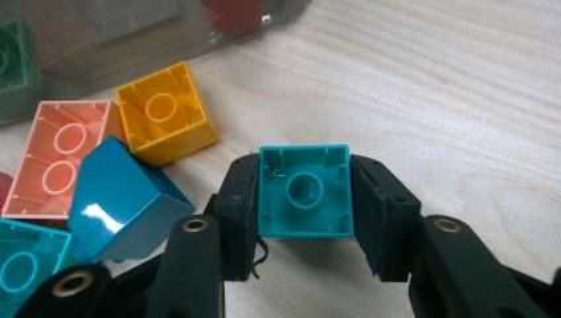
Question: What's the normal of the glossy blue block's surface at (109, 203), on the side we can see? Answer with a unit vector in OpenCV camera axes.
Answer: [-0.07, -0.32, -0.95]

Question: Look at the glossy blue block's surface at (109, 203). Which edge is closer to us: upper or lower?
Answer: lower

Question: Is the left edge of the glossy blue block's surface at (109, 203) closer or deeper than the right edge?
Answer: deeper

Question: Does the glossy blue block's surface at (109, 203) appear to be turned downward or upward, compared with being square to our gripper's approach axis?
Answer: up

